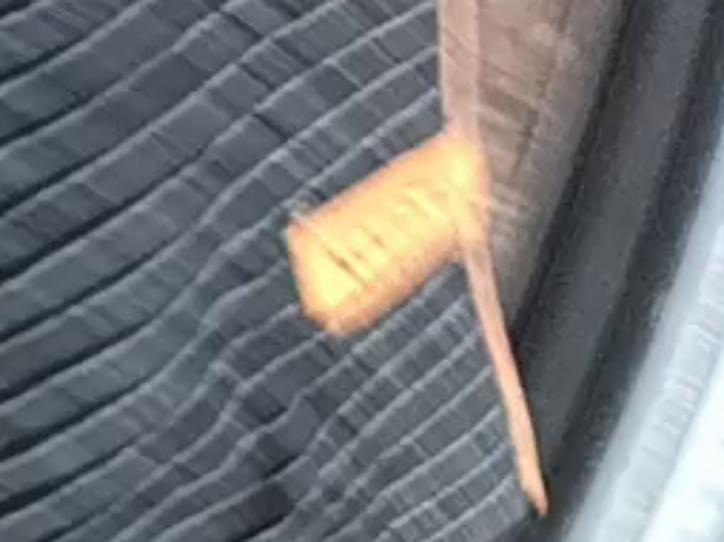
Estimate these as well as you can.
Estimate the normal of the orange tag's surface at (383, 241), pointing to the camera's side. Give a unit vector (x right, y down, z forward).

x=0.74, y=0.21, z=-0.64

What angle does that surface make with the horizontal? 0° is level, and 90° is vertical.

3°.

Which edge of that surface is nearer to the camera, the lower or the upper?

Upper.

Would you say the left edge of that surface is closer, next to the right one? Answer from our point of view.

Yep.

